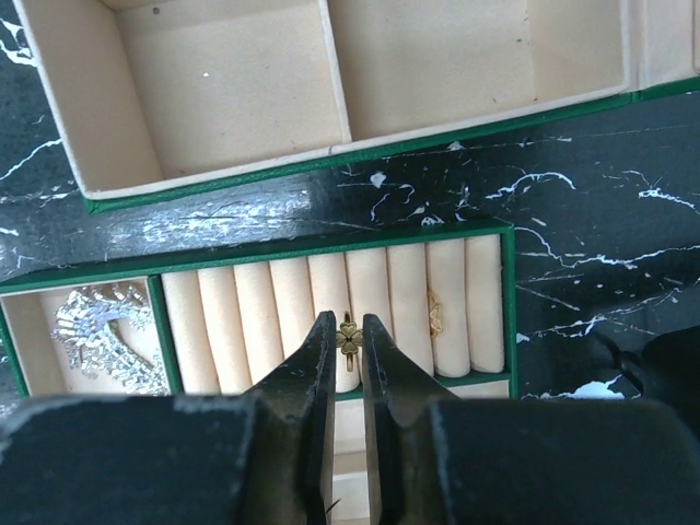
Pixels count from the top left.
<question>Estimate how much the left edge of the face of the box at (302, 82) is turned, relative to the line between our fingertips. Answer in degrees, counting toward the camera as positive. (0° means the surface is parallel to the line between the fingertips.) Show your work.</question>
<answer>Normal (right, down, forward): [0.01, 0.21, -0.98]
Line between the fingertips: [1.00, -0.01, -0.01]
Result: 1</answer>
